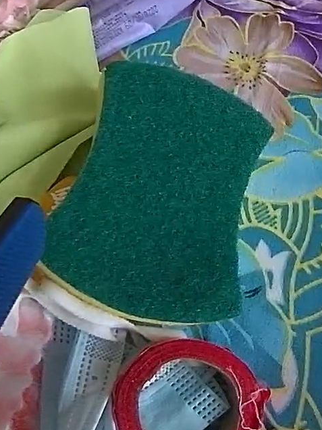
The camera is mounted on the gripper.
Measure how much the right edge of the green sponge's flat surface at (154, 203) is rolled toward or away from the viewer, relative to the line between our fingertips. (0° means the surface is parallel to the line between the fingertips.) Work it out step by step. Normal (right, down, forward): [0.24, -0.24, -0.94]
Line between the fingertips: [0.99, 0.02, -0.12]
Result: away from the viewer by 20°
